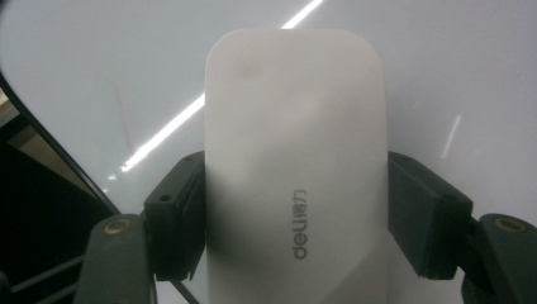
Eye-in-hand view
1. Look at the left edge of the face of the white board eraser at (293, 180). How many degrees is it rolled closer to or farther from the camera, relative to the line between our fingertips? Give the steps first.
Normal (right, down, forward): [0.05, -0.09, -0.99]
Line between the fingertips: [1.00, 0.00, 0.00]
Result: 3° closer
